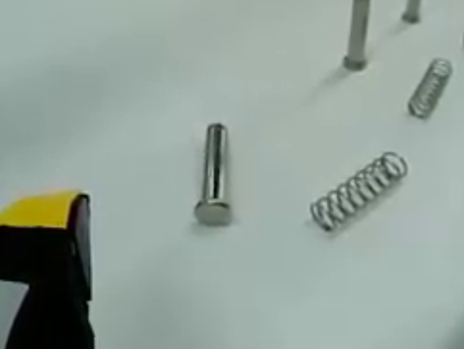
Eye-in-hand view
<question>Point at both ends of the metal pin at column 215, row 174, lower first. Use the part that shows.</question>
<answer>column 212, row 225 and column 218, row 124</answer>
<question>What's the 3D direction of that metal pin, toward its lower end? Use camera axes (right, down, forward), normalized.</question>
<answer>[-0.02, 0.74, -0.67]</answer>
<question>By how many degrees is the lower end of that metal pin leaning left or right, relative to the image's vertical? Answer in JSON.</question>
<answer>{"direction": "left", "degrees": 3}</answer>
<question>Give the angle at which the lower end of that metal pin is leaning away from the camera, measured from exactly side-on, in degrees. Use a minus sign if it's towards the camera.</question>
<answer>-43</answer>
